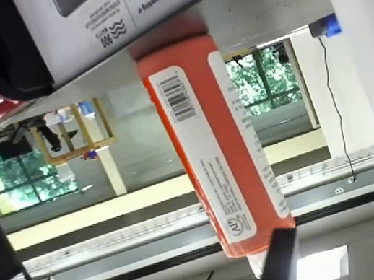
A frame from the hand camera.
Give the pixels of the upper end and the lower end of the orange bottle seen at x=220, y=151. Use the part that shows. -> x=168, y=45 and x=270, y=251
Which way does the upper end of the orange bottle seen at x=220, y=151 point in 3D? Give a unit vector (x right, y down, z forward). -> (-0.43, -0.90, -0.04)
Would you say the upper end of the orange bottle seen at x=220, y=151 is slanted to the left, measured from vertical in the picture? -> yes
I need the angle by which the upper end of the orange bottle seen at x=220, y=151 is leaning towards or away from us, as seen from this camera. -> 5° towards us
